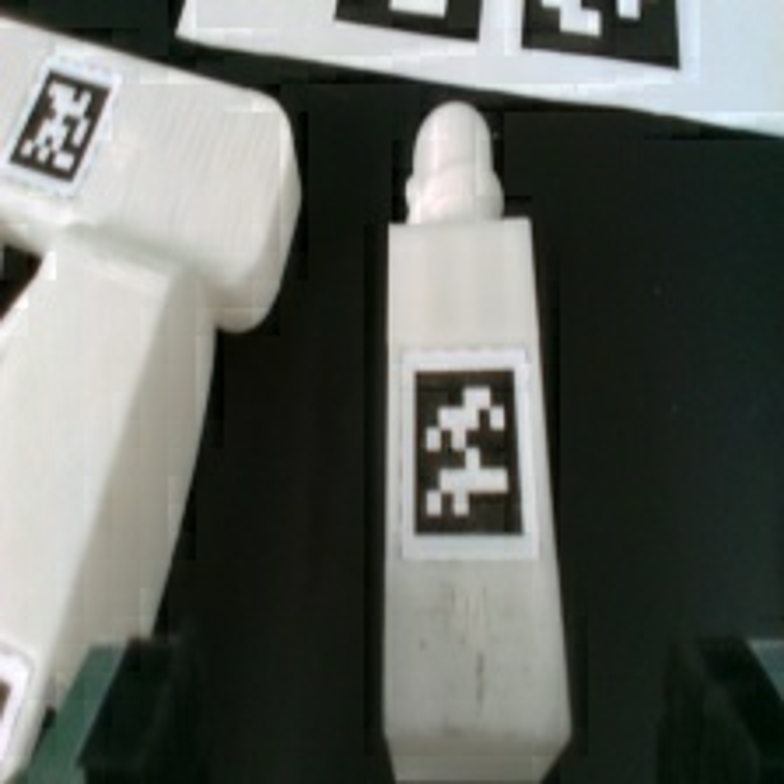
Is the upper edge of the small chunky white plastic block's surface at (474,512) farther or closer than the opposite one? farther
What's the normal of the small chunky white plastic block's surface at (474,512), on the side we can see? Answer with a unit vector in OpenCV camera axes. x=-0.05, y=-0.51, z=-0.86
